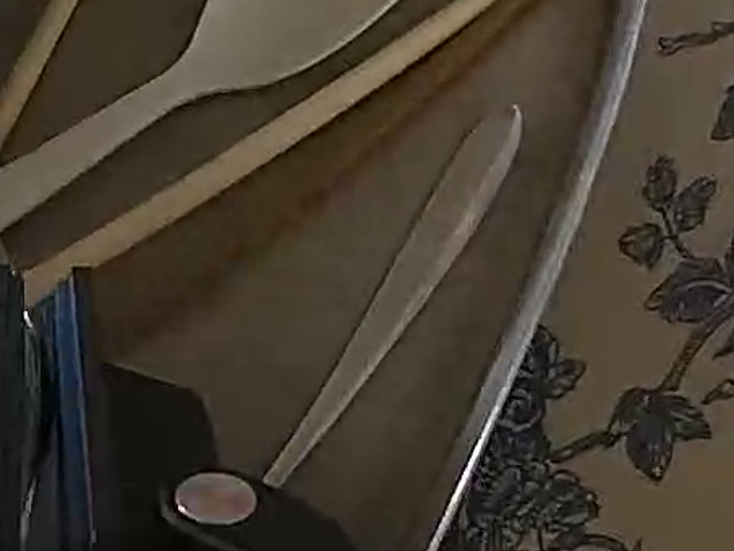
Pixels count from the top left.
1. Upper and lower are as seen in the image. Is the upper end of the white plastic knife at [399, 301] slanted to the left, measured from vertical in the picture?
nope
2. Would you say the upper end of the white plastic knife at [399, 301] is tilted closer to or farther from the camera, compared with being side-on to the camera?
farther from the camera
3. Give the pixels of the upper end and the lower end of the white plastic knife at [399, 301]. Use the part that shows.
[513, 107] and [271, 486]
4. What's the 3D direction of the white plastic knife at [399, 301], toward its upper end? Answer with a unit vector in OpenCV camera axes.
[0.53, -0.80, 0.28]
